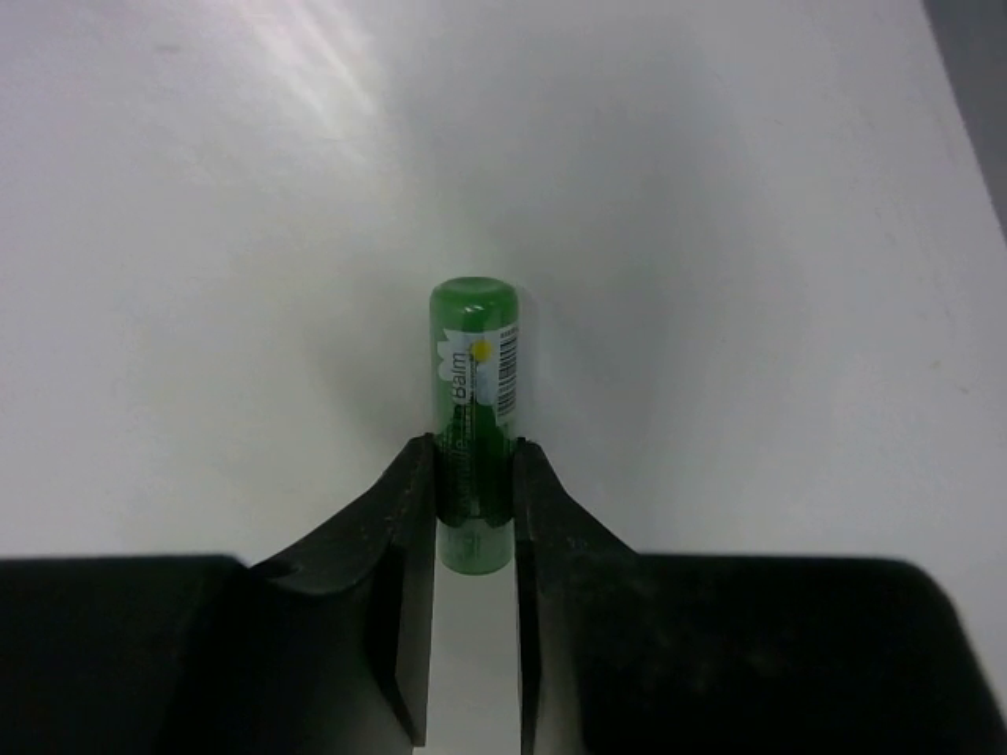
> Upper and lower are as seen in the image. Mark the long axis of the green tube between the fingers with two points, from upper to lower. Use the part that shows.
[473, 277] and [474, 573]
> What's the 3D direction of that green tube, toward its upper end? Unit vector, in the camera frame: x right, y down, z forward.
(0.02, -0.92, -0.40)
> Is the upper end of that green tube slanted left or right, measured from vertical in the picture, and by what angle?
0 degrees.
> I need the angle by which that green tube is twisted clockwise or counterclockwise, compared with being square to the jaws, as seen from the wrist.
2 degrees clockwise.
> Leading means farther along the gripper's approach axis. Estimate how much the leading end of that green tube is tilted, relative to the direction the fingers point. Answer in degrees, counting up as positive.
64
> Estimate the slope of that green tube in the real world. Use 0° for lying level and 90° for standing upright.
1 degree.
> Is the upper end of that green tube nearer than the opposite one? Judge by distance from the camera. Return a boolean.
True
